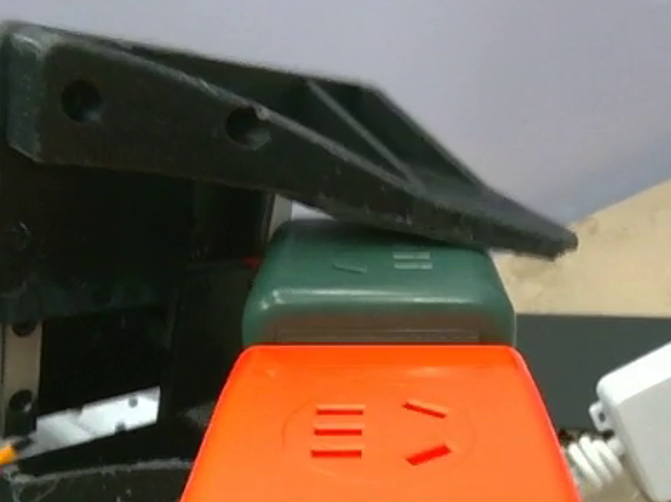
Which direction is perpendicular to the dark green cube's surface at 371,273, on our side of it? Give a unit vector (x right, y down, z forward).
x=0.01, y=-0.92, z=-0.39
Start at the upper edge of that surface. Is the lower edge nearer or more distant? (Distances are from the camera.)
nearer
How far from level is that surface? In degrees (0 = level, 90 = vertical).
29°
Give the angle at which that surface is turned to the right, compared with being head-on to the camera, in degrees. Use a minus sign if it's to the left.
4
